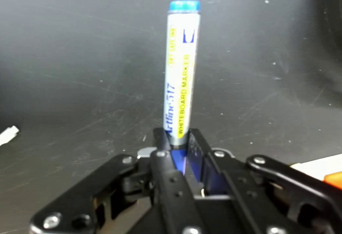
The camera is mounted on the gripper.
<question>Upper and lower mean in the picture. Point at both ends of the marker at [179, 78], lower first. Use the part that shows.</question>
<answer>[176, 148] and [183, 0]</answer>
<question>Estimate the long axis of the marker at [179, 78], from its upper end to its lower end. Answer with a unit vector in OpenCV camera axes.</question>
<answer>[-0.03, 0.92, 0.39]</answer>
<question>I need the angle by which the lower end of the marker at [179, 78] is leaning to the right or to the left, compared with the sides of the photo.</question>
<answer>3 degrees left</answer>
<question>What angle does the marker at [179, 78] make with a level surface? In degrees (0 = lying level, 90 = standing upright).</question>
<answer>3 degrees</answer>
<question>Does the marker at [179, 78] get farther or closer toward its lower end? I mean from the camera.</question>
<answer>Farther</answer>
